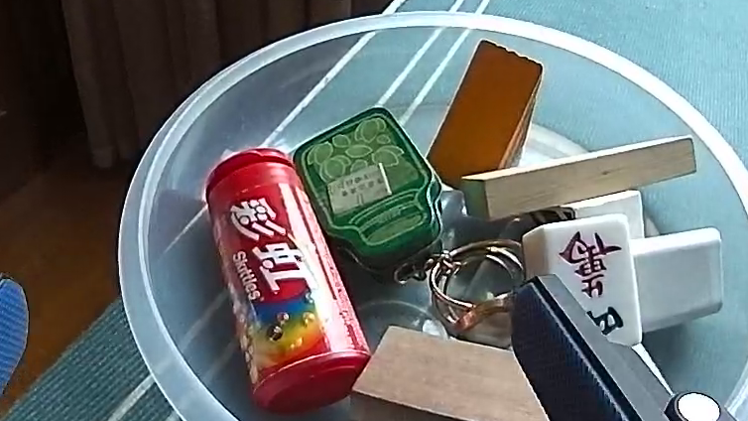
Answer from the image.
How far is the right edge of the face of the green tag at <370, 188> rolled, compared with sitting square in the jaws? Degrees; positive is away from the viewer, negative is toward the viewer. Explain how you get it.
Normal (right, down, forward): x=-0.28, y=-0.60, z=-0.75
Line between the fingertips: x=0.98, y=-0.01, z=0.19
Result: -24

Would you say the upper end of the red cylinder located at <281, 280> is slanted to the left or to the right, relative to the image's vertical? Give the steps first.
Ends: upper <244, 151>; lower <319, 407>
Result: Left

